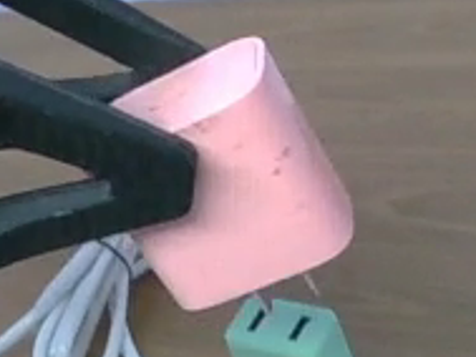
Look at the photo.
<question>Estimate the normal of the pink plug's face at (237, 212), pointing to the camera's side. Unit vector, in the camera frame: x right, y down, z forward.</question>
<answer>x=-0.03, y=0.49, z=-0.87</answer>
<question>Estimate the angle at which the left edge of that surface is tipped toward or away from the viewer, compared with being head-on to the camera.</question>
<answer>2° away from the viewer</answer>
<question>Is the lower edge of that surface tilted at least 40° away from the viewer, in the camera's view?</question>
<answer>No</answer>
